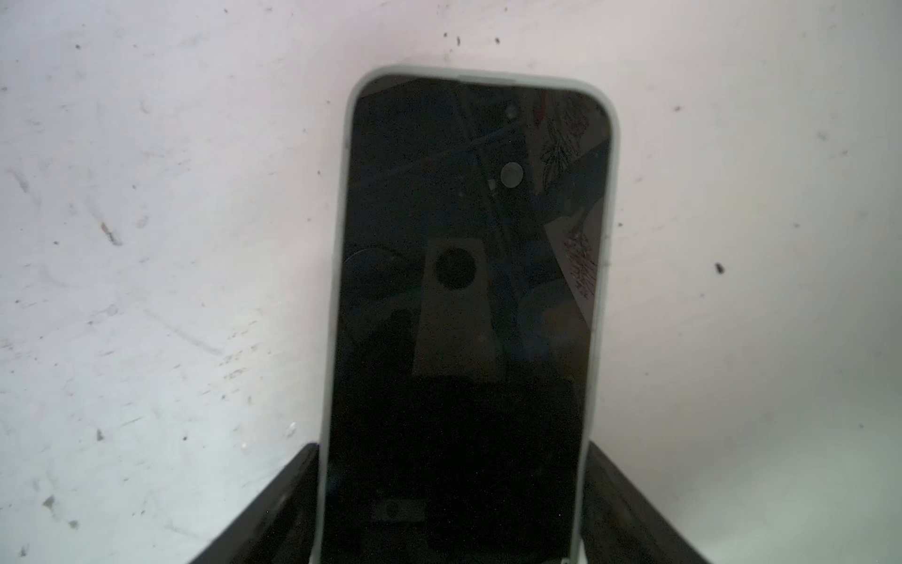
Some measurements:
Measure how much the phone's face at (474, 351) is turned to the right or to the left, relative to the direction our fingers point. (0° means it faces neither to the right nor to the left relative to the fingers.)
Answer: 0°
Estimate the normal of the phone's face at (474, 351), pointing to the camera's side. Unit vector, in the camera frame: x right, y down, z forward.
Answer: [0.02, 0.01, -1.00]
